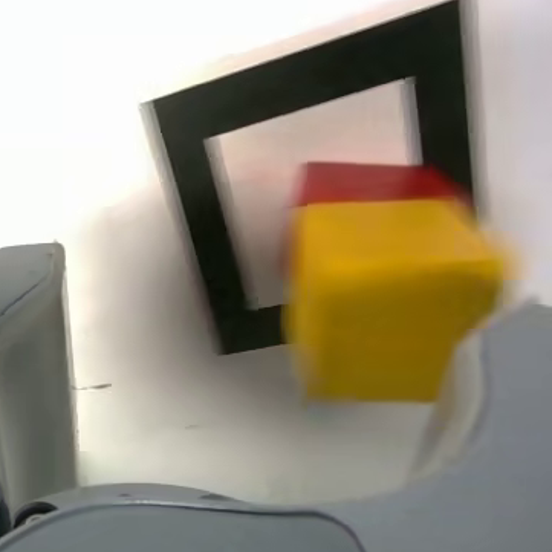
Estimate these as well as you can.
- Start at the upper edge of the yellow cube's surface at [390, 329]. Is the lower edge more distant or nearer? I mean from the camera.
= More distant
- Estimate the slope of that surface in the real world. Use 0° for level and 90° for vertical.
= 2°
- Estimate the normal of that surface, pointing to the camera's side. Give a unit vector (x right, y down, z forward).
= [0.06, 0.44, -0.90]
